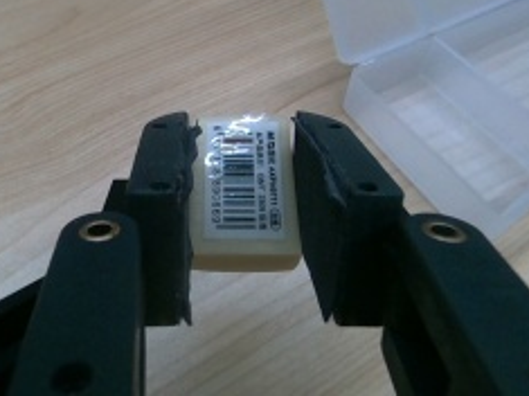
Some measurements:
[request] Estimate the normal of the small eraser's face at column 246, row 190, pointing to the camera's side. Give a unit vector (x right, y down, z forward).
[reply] [0.10, -0.33, -0.94]
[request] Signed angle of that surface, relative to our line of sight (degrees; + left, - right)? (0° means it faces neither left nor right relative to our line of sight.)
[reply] -4
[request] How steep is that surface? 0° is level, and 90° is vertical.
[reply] 11°
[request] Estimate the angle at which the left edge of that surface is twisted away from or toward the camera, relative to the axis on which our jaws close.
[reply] 2° away from the camera
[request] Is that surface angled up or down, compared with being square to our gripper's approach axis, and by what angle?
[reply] 45° up
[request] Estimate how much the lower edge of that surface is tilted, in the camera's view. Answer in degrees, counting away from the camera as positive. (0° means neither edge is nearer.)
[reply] -20
